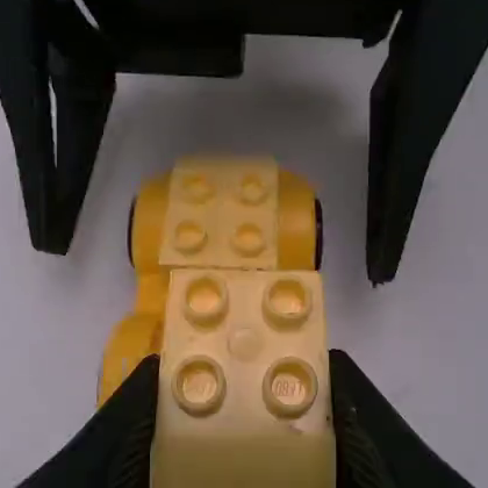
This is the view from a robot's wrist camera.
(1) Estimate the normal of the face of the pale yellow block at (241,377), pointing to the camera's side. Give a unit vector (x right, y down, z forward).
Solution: [0.01, -0.46, -0.89]
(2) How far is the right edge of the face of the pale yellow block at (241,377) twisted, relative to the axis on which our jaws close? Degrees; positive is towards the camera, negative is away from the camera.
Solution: -1
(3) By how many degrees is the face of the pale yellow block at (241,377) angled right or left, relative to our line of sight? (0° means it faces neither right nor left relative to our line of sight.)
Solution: 0 deg
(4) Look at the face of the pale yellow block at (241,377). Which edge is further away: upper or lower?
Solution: the upper edge
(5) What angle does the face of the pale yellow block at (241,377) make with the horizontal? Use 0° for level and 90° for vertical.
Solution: 2 deg
